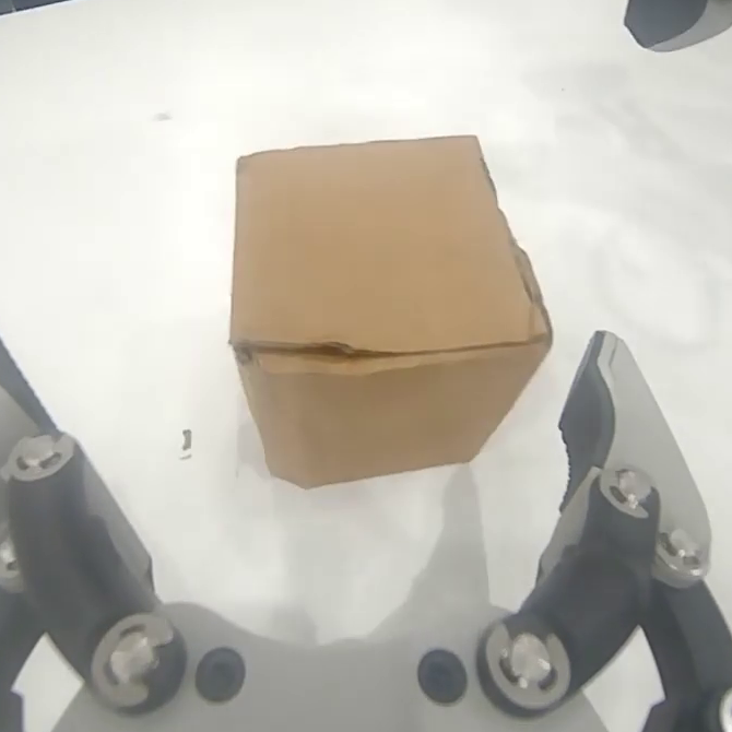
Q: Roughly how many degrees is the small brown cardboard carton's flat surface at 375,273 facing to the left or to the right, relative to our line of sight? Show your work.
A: Normal (right, down, forward): x=0.06, y=-0.47, z=-0.88
Result: 5 degrees to the right
